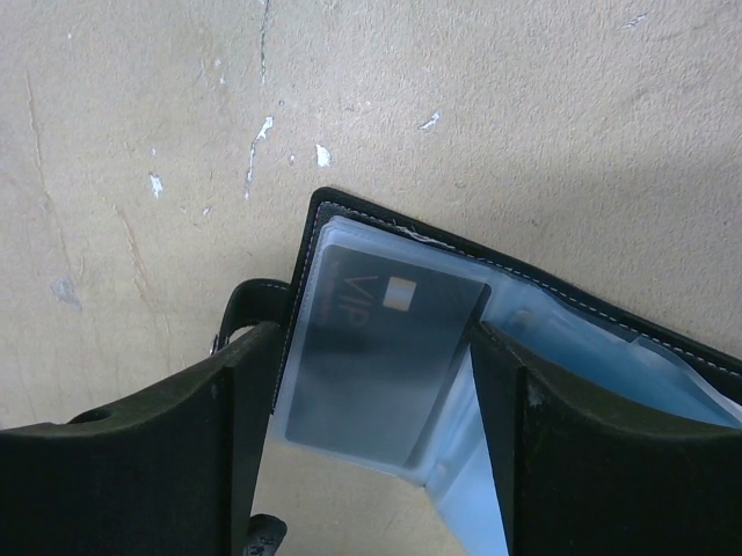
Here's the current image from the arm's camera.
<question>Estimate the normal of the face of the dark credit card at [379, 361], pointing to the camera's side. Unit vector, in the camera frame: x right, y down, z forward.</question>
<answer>(-0.14, 0.42, -0.90)</answer>
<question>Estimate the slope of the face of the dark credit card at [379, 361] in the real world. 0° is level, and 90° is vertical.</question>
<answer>11°</answer>
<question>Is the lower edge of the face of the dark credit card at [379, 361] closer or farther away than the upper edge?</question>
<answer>farther away</answer>
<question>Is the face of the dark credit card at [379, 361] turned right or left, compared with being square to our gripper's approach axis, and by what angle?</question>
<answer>8° left</answer>
